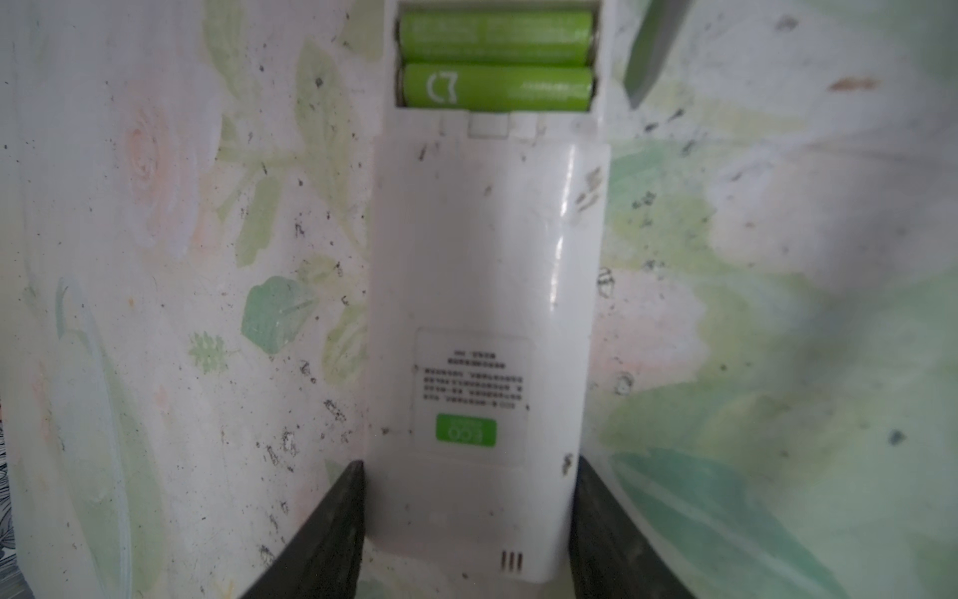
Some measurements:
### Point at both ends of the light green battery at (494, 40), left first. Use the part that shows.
(399, 40) and (593, 40)

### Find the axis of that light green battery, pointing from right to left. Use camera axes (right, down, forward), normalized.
[-0.99, -0.09, 0.09]

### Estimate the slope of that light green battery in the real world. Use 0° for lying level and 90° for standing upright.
18 deg

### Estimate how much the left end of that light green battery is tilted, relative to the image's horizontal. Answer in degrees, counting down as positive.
0

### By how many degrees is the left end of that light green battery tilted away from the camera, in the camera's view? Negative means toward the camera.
5

